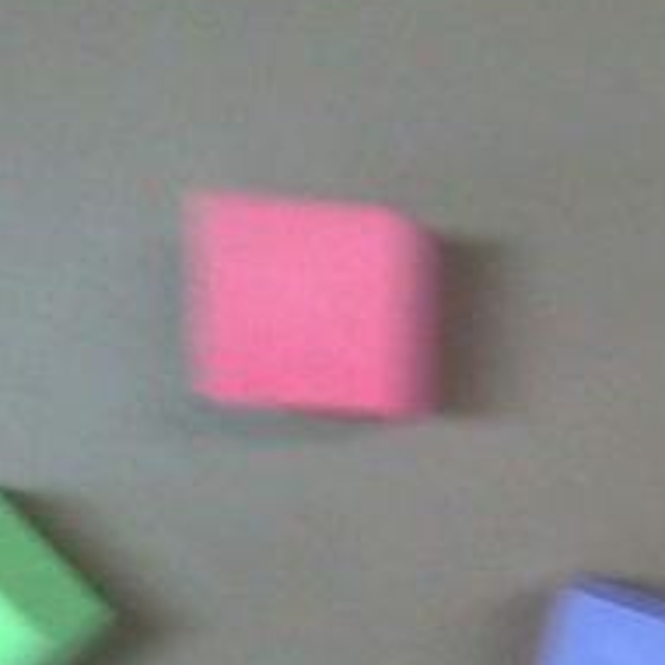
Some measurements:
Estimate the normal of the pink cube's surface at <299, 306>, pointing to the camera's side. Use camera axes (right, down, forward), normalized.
(-0.23, -0.06, -0.97)

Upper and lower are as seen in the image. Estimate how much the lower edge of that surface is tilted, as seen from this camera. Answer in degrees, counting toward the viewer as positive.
4

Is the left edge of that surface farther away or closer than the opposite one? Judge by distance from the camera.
Farther away.

